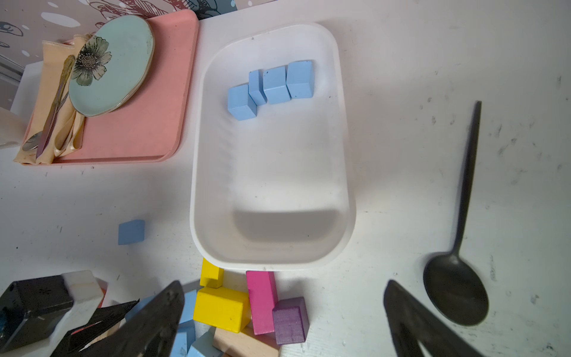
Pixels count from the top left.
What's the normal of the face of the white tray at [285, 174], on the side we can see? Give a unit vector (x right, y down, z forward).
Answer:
(-0.24, -0.21, -0.95)
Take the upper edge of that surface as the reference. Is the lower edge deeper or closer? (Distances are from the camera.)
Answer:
closer
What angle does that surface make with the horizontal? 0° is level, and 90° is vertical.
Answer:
0°
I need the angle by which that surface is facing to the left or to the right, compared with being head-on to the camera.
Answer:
left by 14°
